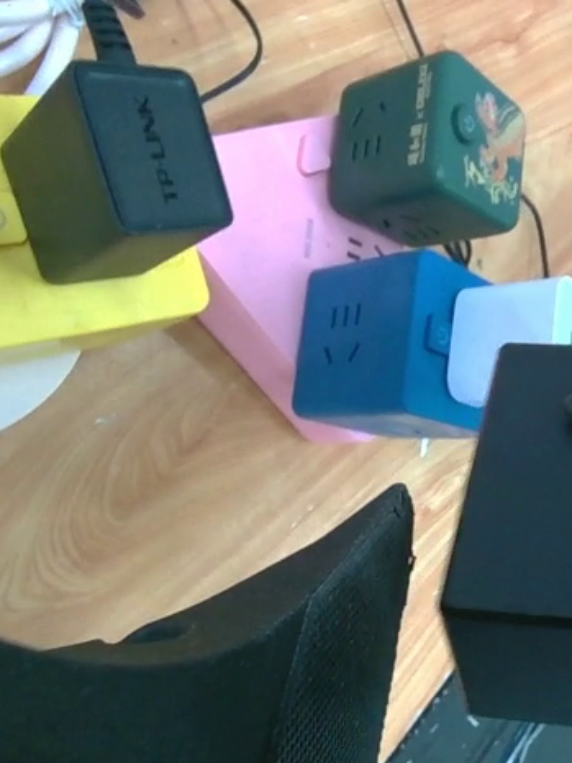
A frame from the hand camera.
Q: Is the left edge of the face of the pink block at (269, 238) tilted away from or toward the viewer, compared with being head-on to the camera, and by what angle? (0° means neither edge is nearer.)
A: 37 degrees toward the viewer.
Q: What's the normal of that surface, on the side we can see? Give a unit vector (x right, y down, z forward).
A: x=0.60, y=-0.04, z=-0.80
